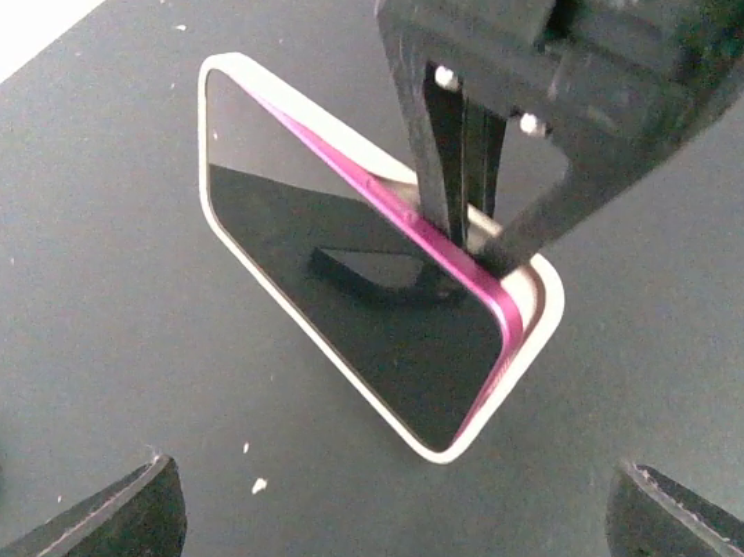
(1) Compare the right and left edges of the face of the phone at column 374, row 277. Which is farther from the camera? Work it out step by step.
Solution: Normal (right, down, forward): (-0.72, 0.30, -0.63)
Result: Left
